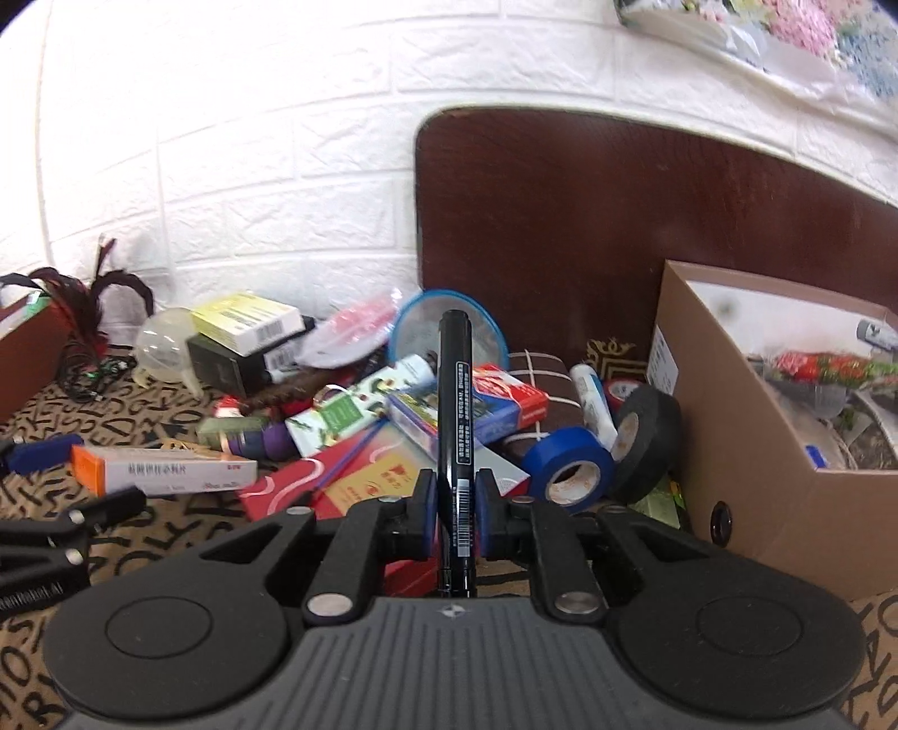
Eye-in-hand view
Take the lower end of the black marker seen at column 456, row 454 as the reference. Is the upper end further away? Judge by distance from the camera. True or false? True.
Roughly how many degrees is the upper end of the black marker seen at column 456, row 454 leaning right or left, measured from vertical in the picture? Left by 1 degree.
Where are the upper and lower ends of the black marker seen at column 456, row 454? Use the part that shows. column 453, row 309 and column 459, row 598
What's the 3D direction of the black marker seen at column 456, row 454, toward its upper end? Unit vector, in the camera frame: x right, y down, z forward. [-0.01, -0.81, 0.59]
